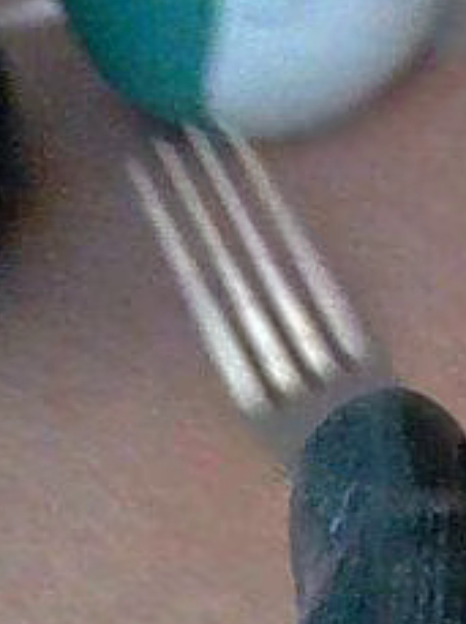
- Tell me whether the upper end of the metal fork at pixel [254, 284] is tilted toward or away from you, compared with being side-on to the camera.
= away from me
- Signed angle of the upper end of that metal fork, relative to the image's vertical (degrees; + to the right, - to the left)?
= -29
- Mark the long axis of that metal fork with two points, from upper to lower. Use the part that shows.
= [169, 129] and [337, 433]
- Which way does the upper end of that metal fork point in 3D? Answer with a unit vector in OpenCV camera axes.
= (-0.33, -0.64, 0.69)
